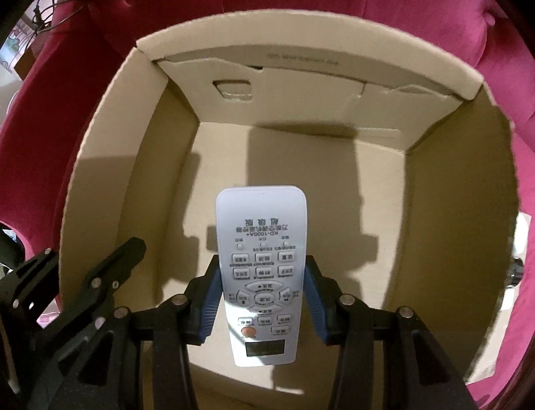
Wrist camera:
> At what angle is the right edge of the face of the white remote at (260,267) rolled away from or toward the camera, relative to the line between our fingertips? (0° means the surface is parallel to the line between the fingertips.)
away by 4 deg
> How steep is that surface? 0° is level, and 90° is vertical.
19 deg
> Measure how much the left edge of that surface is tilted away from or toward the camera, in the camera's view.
toward by 4 deg
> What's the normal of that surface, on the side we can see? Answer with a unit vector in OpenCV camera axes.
x=0.10, y=0.06, z=-0.99
